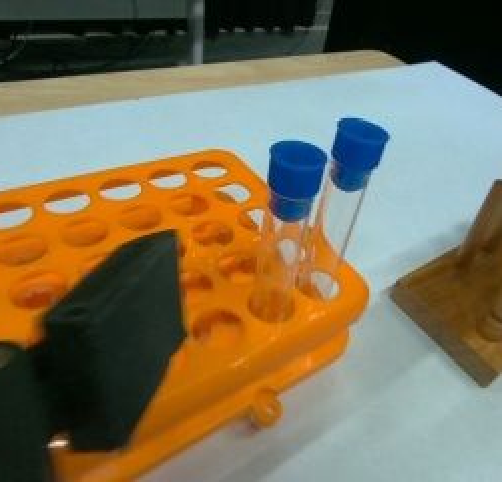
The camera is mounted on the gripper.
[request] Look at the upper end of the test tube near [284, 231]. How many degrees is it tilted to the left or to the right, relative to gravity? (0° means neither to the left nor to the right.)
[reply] 0 degrees
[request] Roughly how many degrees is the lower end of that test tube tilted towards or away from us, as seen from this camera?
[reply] 46 degrees away
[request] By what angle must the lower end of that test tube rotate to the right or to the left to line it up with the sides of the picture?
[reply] turn it 12 degrees right
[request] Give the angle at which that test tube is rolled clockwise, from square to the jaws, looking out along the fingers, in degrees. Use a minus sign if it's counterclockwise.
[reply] 12
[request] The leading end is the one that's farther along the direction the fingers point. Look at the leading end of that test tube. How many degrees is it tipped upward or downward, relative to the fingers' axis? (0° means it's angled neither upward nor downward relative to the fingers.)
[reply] 63 degrees down
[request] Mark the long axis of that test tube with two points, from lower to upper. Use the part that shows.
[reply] [265, 320] and [303, 141]
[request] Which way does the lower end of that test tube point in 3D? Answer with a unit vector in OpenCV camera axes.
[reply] [-0.10, 0.70, 0.71]
